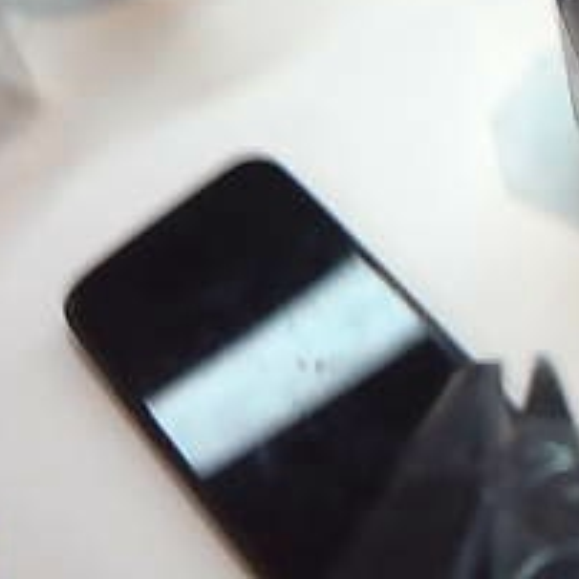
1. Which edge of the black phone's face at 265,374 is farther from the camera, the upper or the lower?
the upper edge
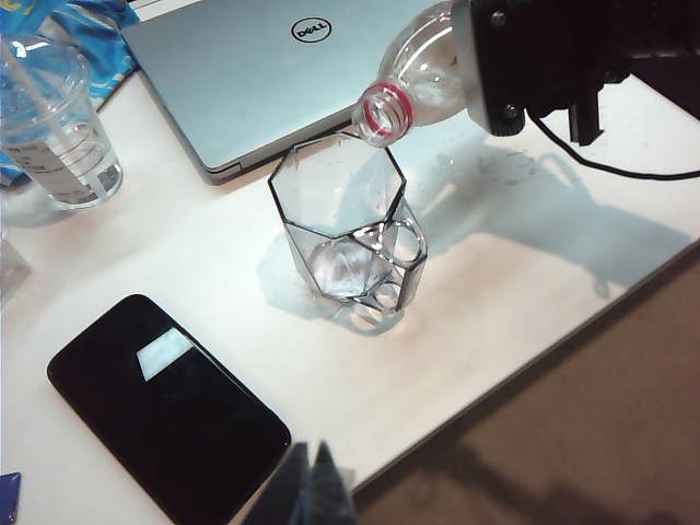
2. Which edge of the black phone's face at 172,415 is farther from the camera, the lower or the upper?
the upper edge
